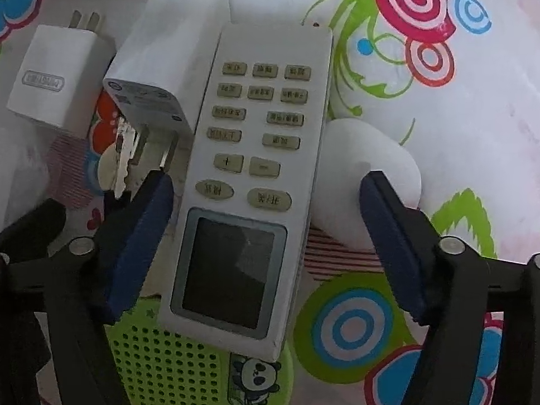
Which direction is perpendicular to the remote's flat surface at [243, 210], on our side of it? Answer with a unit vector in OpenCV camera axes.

(-0.19, -0.05, -0.98)

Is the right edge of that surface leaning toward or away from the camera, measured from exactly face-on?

toward

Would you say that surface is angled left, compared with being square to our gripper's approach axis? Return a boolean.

true

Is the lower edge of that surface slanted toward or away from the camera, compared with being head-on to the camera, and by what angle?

toward by 2°

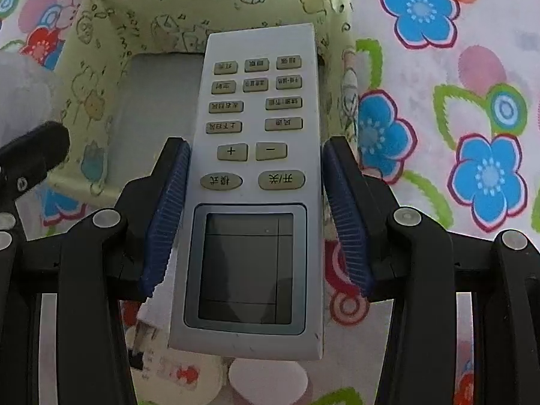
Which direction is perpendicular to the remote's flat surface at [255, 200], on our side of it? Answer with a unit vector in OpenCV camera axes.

(-0.19, -0.18, -0.96)

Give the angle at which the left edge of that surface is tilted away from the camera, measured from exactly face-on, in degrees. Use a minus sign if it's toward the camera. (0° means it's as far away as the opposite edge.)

13

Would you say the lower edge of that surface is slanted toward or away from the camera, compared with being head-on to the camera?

toward

